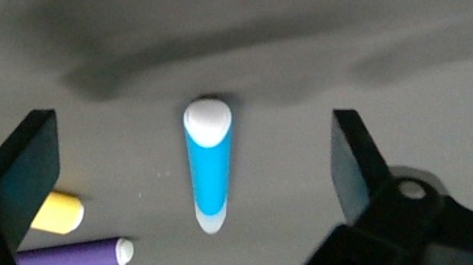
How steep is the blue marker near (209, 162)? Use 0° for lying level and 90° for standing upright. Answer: 4°
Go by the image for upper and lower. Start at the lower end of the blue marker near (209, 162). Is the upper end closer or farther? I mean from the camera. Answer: closer
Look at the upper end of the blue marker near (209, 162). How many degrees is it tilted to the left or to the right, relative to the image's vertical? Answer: left by 2°
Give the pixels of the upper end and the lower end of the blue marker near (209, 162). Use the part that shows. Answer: (207, 97) and (212, 234)
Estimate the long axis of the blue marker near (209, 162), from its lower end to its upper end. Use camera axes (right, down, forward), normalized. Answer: [0.03, -0.41, -0.91]
